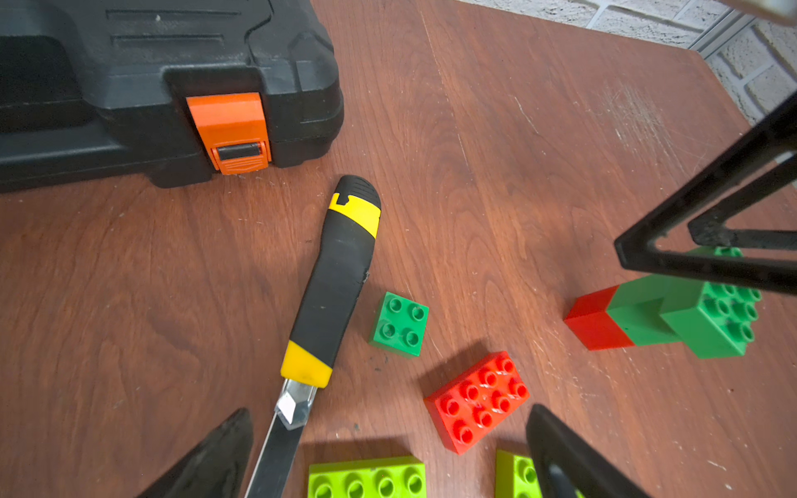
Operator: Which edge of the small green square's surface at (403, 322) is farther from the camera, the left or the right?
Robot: The right edge
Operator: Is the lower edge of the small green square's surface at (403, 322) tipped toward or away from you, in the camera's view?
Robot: Toward me
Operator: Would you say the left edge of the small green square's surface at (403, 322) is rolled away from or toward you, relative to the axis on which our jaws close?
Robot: Toward me
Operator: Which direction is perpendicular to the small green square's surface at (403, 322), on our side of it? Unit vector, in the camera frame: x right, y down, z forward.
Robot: (0.24, -0.40, -0.88)
